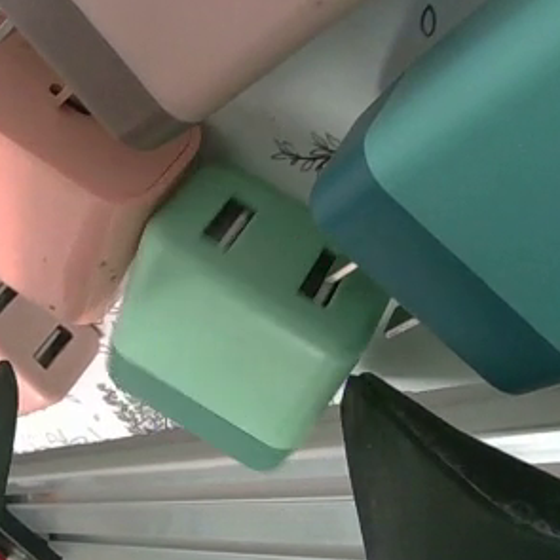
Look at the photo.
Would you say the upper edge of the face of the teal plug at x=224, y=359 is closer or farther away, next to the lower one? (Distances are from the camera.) Closer
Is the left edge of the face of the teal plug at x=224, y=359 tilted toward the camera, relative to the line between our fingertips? No
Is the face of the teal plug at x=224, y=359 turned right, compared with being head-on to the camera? No
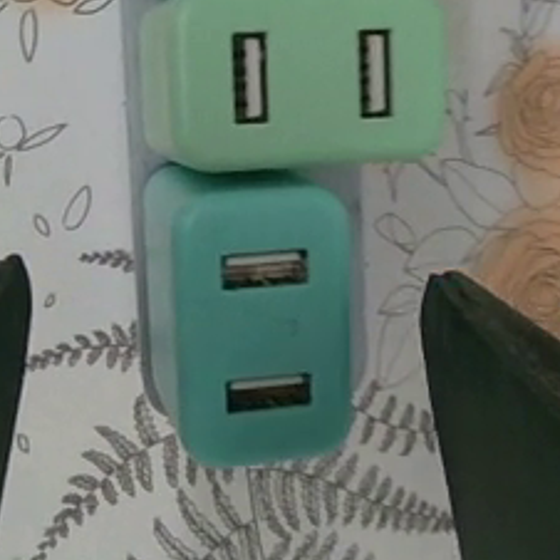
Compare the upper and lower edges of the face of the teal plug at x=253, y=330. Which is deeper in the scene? Lower
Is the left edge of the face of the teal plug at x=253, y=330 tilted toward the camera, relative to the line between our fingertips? Yes
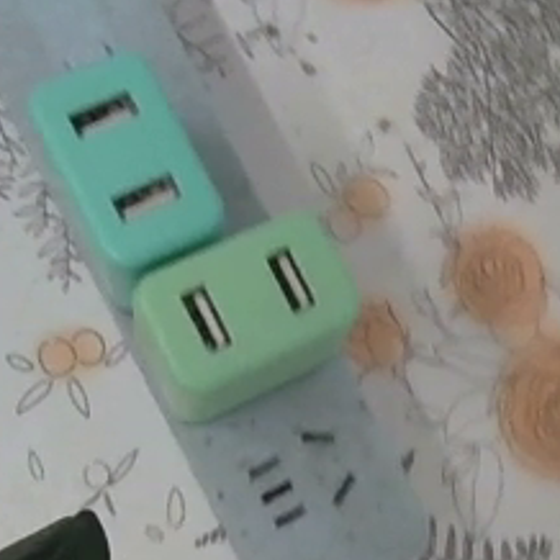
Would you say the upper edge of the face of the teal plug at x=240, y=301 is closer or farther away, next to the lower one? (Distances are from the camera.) Farther away
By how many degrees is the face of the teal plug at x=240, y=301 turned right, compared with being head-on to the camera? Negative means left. 3
